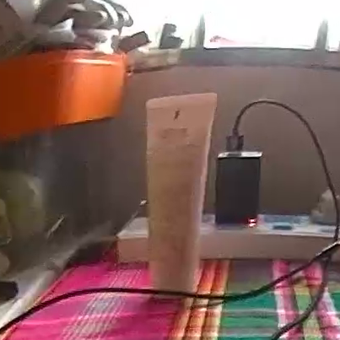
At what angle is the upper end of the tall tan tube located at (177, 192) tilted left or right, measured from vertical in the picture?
2° right
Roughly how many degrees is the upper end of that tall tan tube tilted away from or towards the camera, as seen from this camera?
4° towards the camera
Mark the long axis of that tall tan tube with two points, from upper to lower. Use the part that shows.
(183, 94) and (176, 292)
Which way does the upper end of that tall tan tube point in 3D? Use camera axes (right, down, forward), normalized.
[-0.01, -1.00, -0.03]
